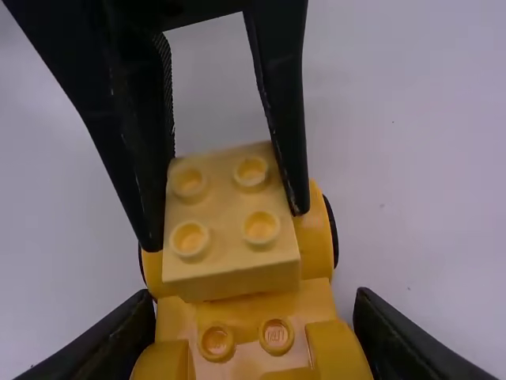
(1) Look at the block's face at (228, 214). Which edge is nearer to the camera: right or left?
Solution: right
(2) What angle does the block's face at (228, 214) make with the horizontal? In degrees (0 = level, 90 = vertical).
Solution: 5 degrees
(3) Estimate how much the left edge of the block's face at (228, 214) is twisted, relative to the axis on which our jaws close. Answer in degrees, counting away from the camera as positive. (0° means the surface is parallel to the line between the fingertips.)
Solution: 4
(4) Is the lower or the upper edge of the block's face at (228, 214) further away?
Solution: upper
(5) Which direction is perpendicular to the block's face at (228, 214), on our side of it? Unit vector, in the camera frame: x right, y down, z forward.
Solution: (-0.09, -0.50, -0.86)
